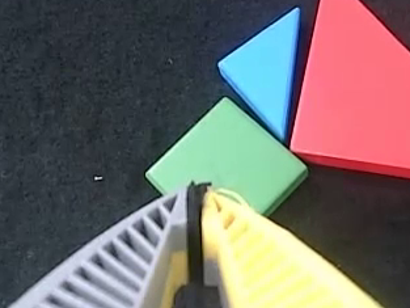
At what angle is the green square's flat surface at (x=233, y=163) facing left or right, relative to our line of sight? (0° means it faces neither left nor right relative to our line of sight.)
left by 11 deg
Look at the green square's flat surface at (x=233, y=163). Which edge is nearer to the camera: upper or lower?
the lower edge
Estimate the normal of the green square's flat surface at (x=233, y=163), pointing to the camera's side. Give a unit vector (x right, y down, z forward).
(-0.23, -0.31, -0.92)
